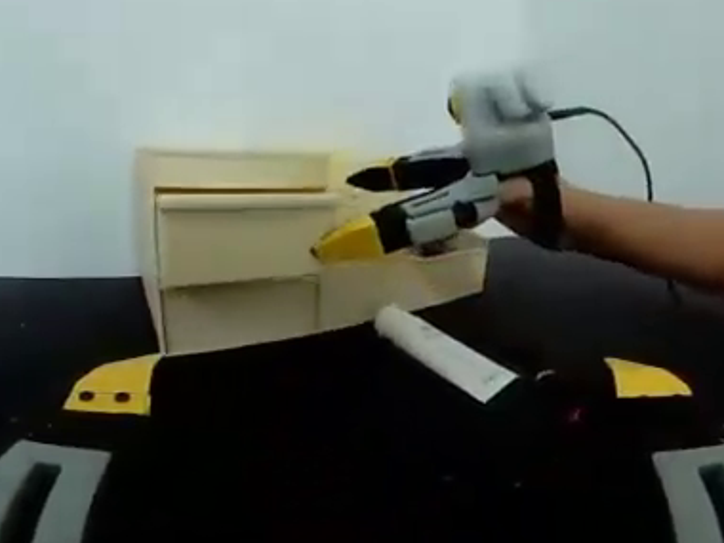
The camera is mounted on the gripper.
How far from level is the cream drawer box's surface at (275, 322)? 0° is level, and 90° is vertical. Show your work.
Normal (right, down, forward): x=0.57, y=0.27, z=-0.78
Up: x=0.04, y=-0.96, z=-0.27
Result: 89°
